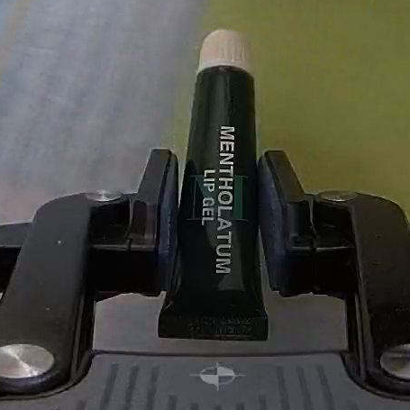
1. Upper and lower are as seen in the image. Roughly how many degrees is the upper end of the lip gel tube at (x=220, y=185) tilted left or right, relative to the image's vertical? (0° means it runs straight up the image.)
3 deg right.
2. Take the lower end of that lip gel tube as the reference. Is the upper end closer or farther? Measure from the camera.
Farther.
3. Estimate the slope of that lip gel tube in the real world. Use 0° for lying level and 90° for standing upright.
26 deg.
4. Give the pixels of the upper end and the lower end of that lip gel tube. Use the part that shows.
(x=227, y=30) and (x=212, y=340)
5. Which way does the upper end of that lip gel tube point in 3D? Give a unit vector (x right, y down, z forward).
[0.05, -0.78, 0.62]
